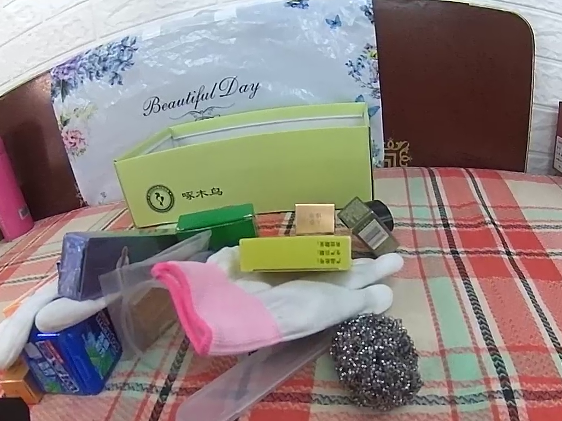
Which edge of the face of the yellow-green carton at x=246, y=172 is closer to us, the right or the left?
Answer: the right edge
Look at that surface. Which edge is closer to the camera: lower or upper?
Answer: the upper edge
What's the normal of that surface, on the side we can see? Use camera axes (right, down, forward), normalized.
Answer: (-0.16, 0.44, -0.89)
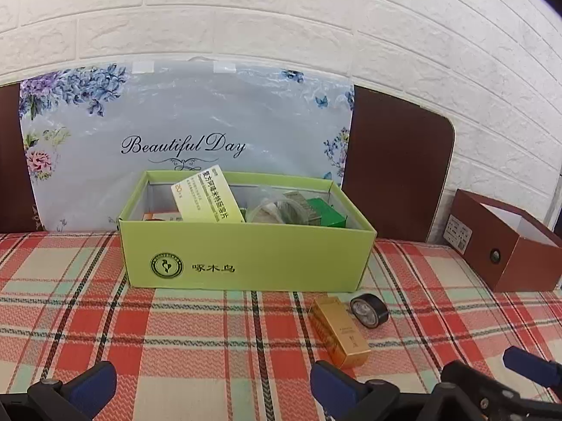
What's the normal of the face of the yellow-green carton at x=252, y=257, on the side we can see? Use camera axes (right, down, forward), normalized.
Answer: (0.18, 0.45, -0.87)
